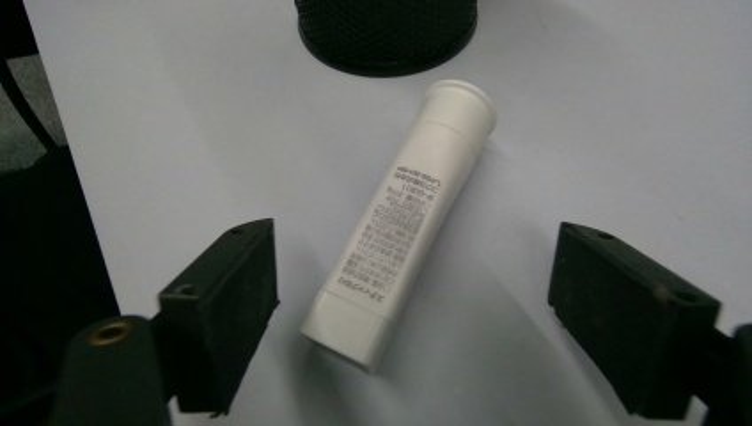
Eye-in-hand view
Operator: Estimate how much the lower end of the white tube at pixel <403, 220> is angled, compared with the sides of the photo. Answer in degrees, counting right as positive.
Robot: -29
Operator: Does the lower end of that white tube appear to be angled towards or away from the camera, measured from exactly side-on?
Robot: Towards.
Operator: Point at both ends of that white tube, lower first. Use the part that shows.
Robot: <332, 350> and <475, 87>
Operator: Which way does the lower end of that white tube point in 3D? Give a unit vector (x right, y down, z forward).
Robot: (-0.47, 0.80, -0.38)
